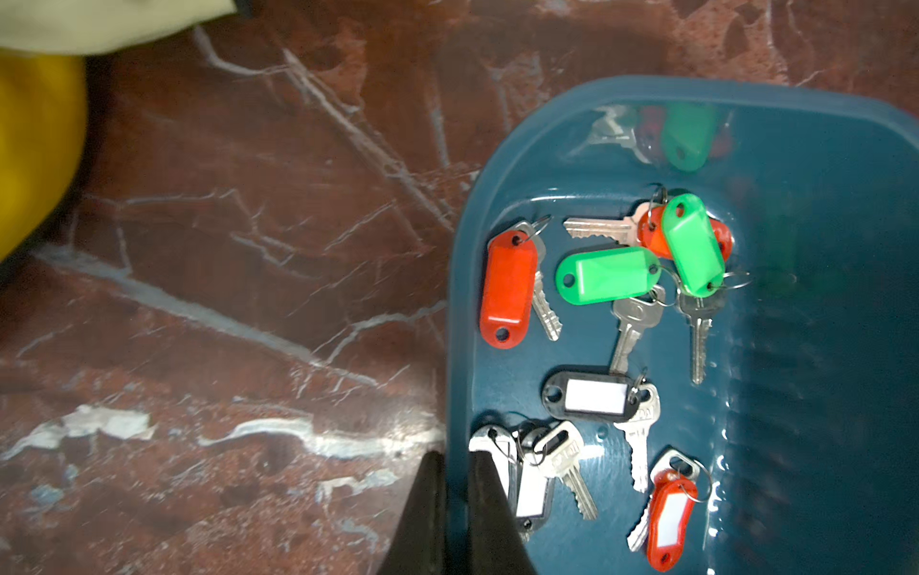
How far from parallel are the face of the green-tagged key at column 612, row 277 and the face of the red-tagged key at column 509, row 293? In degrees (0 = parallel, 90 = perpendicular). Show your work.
Normal (right, down, forward): (0.08, 0.07, -0.99)
Other normal: (0.06, 0.13, -0.99)
Result: 4 deg
